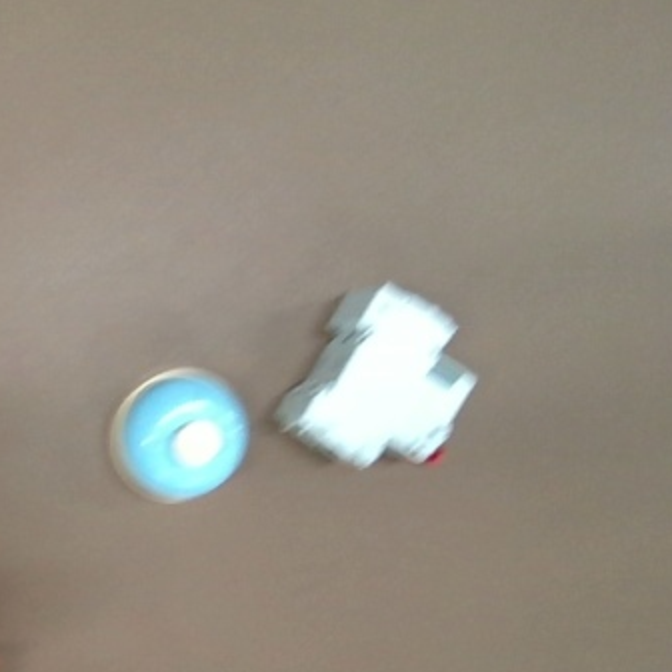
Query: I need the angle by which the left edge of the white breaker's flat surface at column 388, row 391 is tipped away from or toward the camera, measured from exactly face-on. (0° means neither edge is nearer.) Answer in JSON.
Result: {"direction": "toward", "degrees": 28}
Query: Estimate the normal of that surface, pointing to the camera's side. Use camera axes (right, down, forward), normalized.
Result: (0.42, -0.01, -0.91)
